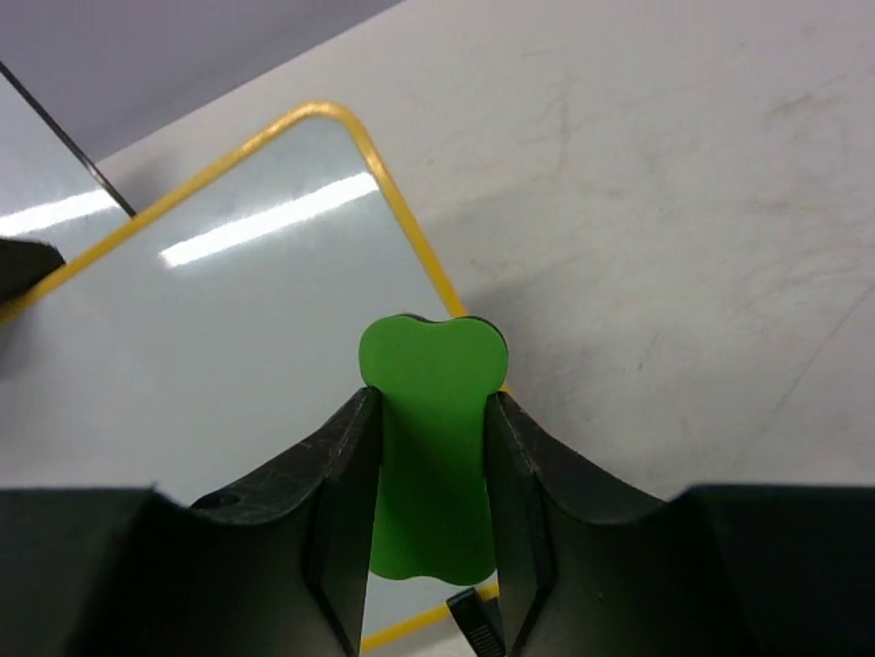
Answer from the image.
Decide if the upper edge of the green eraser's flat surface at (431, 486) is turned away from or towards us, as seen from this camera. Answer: Towards us
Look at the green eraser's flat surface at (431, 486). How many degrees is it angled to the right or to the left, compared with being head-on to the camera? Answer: 7 deg to the left
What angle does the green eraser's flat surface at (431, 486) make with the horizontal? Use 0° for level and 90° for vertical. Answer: 37 deg
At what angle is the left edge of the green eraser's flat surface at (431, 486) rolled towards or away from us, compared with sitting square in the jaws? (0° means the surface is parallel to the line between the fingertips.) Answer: 7 deg away from us
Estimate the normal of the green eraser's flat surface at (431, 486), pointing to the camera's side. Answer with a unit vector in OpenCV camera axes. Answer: x=-0.11, y=0.10, z=-0.99
